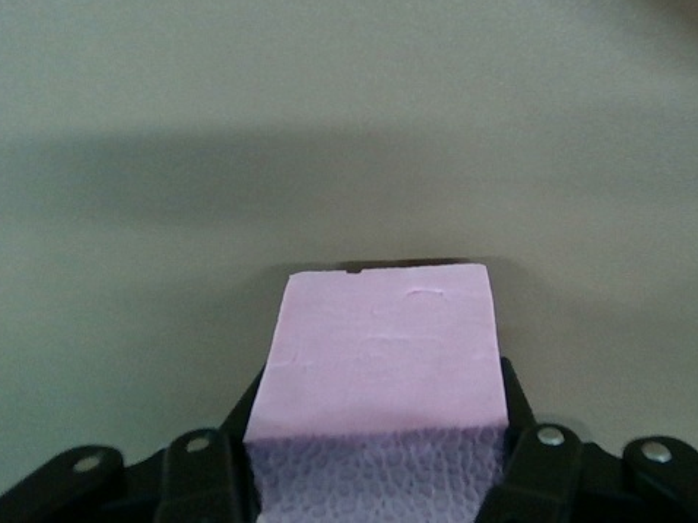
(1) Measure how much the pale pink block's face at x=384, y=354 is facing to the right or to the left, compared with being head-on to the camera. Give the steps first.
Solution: Normal (right, down, forward): x=-0.09, y=-0.83, z=-0.56
Result: left by 5 degrees
